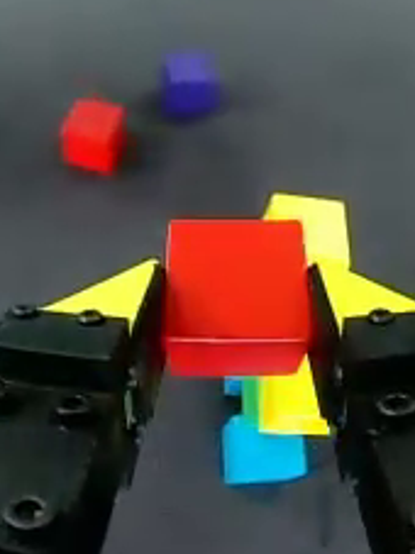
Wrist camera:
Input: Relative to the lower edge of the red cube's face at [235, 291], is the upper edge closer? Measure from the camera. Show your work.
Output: Normal (right, down, forward): x=0.00, y=-0.48, z=-0.88
Result: no
